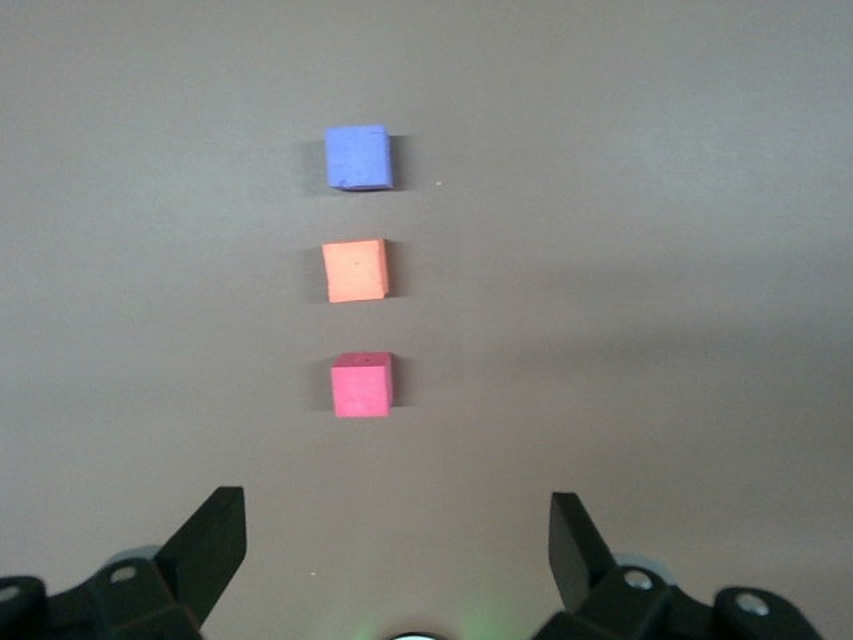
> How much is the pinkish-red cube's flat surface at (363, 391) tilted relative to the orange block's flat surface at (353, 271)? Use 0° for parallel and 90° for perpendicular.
2 deg.
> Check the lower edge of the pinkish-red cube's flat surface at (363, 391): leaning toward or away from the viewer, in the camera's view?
Away.
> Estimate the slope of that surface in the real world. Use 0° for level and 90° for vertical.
2 deg.
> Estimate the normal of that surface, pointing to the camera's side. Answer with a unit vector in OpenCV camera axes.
(-0.06, 0.19, -0.98)
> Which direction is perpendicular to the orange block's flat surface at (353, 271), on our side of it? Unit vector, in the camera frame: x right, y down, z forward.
(-0.02, 0.17, -0.98)
